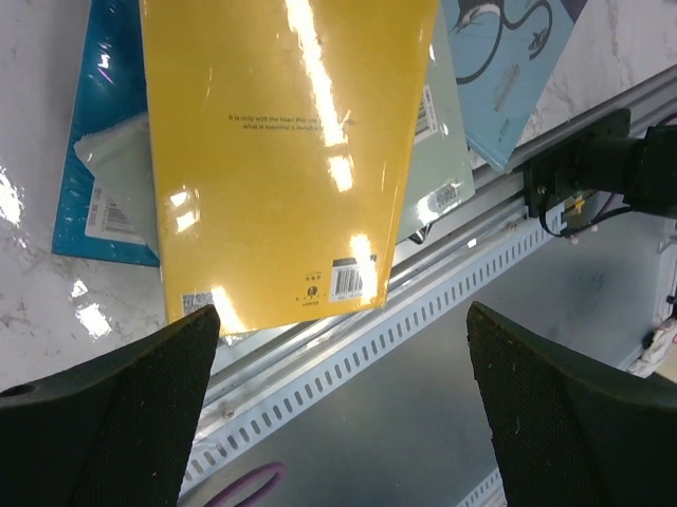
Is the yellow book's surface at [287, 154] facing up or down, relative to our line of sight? down
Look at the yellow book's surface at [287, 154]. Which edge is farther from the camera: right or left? right
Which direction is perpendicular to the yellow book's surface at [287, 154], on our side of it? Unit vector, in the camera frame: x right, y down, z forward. (0.42, 0.42, -0.81)
